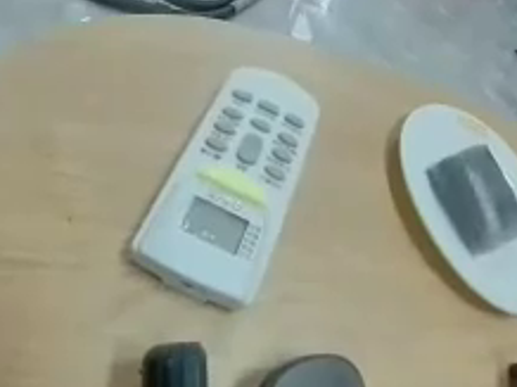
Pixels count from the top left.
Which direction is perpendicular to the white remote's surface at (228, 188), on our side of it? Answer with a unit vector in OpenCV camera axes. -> [0.33, -0.49, -0.81]
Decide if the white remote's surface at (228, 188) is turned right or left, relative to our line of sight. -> Right
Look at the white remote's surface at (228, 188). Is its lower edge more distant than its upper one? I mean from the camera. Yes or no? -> No
